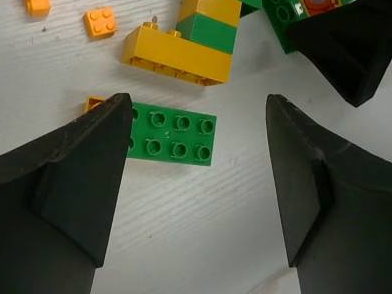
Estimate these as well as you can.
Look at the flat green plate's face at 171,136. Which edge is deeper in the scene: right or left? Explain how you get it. Normal (right, down, forward): x=0.44, y=0.06, z=-0.90
Result: The right edge
